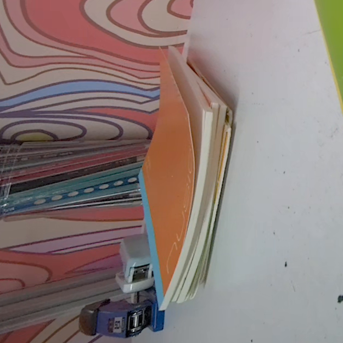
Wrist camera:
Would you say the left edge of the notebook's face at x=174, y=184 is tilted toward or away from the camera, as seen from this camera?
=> Away.
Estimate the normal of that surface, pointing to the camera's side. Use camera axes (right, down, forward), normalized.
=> x=-0.98, y=-0.01, z=-0.19
